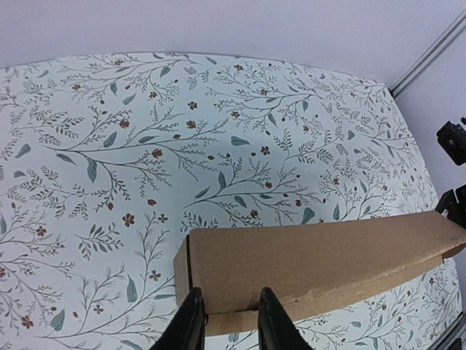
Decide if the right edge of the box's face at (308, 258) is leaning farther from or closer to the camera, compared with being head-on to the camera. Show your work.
Normal (right, down, forward): (0.16, -0.88, -0.44)
Result: Farther
